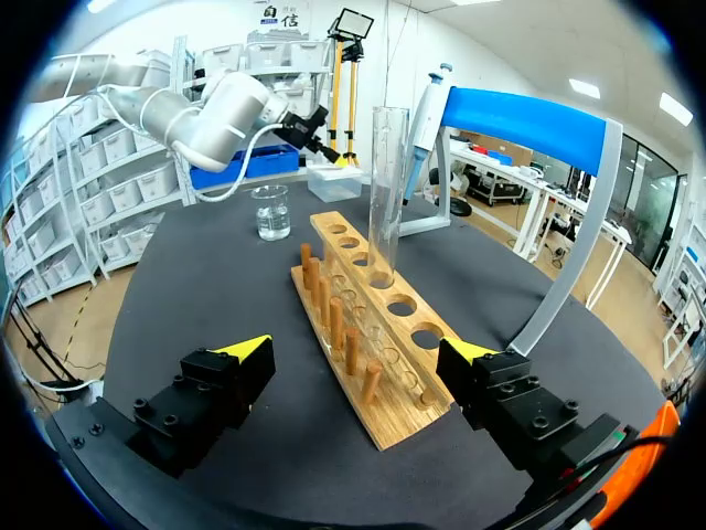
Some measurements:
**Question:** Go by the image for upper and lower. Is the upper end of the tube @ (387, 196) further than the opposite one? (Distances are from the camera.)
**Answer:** No.

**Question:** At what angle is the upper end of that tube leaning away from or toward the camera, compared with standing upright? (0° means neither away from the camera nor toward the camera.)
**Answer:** 4° toward.

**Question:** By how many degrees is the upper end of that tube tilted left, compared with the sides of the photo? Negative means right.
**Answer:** -5

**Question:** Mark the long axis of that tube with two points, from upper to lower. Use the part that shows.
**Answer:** (394, 107) and (378, 286)

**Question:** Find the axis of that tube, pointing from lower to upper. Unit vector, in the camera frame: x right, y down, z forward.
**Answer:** (0.01, -0.77, -0.64)

